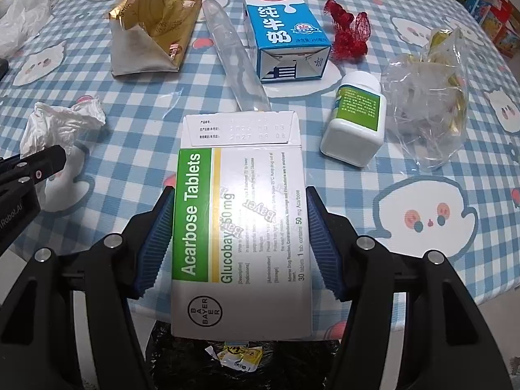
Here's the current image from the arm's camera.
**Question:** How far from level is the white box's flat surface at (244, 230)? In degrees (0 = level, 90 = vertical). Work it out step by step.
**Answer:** Normal (right, down, forward): [0.05, -0.24, -0.97]
Up: [0.05, -0.32, -0.94]
Result: 5°

